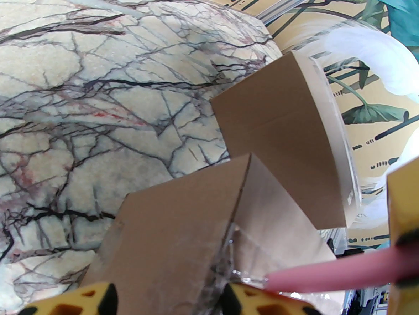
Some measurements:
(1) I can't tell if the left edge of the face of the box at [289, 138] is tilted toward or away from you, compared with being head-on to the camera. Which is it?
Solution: Away.
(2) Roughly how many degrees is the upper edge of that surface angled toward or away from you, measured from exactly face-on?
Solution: 5 degrees toward.
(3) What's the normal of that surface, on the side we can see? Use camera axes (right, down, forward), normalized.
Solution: (-0.71, 0.15, -0.68)
